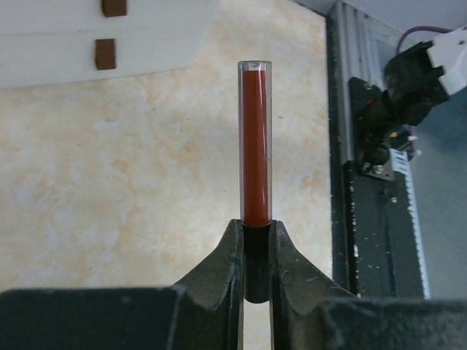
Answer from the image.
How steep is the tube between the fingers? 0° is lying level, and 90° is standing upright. 35 deg
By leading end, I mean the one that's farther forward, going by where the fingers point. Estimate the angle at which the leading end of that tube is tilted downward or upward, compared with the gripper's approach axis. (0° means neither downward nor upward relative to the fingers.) Upward by 54 deg
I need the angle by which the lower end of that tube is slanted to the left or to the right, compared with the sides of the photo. 0 deg
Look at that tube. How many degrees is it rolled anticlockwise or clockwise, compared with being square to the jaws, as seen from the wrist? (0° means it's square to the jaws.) 0 deg
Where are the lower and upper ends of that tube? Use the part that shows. [255, 227] and [255, 61]
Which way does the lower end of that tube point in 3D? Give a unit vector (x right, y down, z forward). (0.01, 0.98, 0.20)
